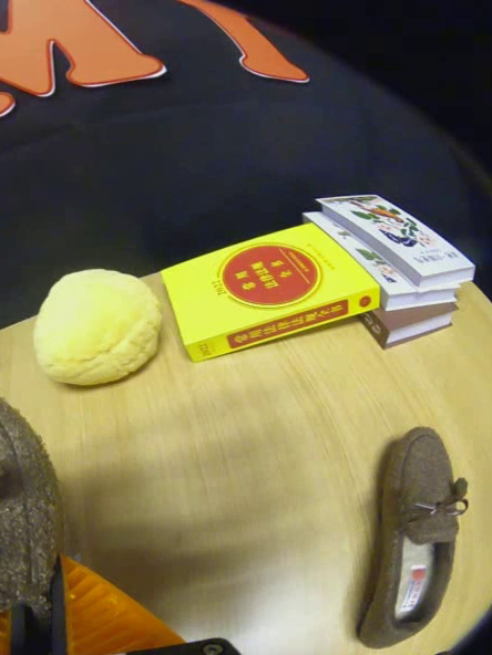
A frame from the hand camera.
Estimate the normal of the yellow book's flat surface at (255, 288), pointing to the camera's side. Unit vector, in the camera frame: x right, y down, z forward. [-0.19, -0.65, -0.74]
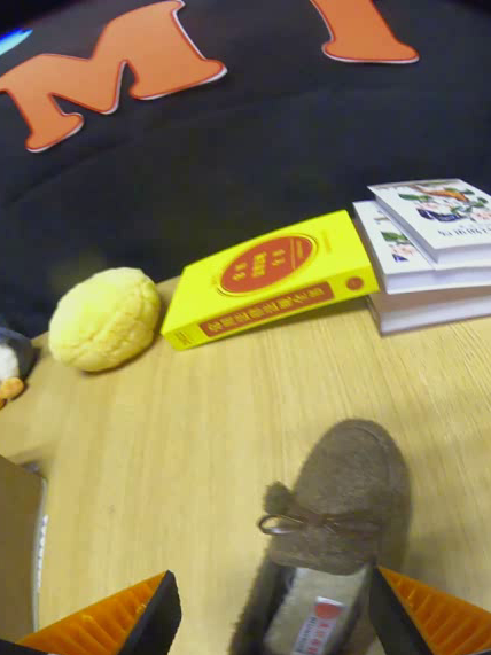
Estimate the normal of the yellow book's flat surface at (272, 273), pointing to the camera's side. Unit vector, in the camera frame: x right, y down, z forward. [-0.49, -0.67, -0.57]
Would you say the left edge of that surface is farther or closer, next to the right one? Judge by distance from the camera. farther
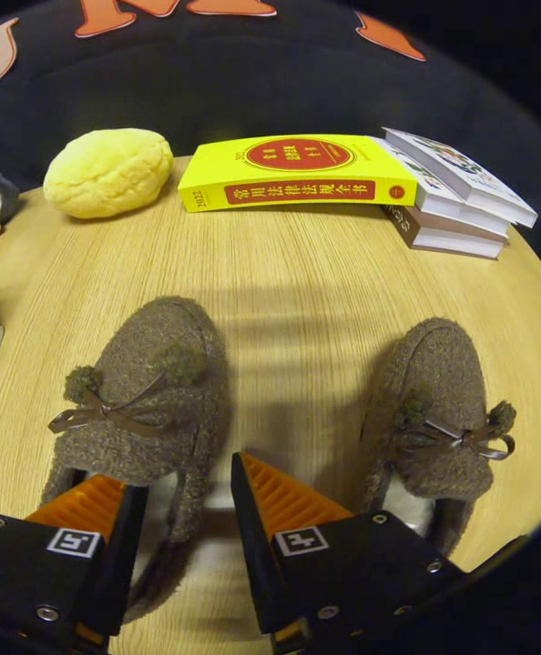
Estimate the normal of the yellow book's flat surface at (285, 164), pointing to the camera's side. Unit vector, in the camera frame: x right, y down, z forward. [-0.09, -0.50, -0.86]
